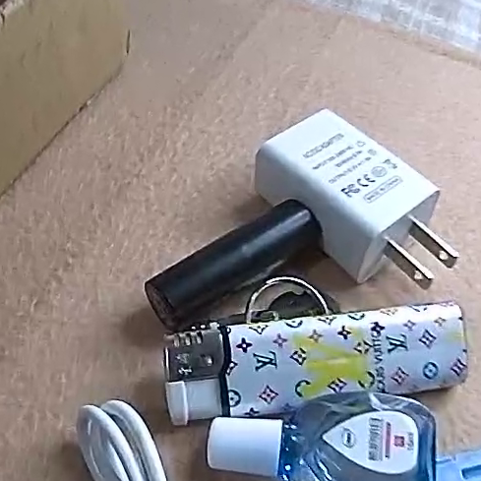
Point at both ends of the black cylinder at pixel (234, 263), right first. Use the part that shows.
(313, 214) and (154, 312)
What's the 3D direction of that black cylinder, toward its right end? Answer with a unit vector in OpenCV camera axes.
x=0.78, y=-0.47, z=0.42
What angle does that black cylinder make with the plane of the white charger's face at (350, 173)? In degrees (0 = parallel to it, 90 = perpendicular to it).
0°.
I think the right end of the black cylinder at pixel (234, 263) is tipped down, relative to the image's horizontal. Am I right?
No.
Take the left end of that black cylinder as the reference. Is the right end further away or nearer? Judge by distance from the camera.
Further away.
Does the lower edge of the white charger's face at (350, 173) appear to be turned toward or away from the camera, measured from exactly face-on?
Toward.
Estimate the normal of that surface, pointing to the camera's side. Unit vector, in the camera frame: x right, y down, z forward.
x=0.03, y=-0.63, z=-0.77
